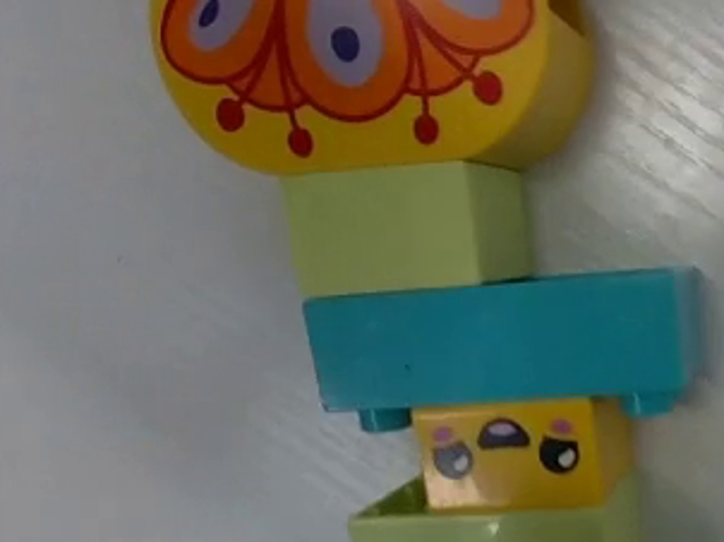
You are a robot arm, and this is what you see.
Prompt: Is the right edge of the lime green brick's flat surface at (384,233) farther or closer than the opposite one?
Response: Closer.

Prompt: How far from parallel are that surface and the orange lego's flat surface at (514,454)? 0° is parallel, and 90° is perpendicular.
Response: 1°.

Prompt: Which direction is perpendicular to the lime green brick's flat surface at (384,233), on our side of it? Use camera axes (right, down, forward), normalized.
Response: (-0.42, 0.06, -0.91)

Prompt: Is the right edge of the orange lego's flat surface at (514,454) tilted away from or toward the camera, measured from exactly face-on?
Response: Toward the camera.

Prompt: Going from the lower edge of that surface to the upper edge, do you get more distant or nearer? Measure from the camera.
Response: Nearer.

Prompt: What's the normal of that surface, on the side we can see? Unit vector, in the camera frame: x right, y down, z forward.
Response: (-0.42, 0.08, -0.91)

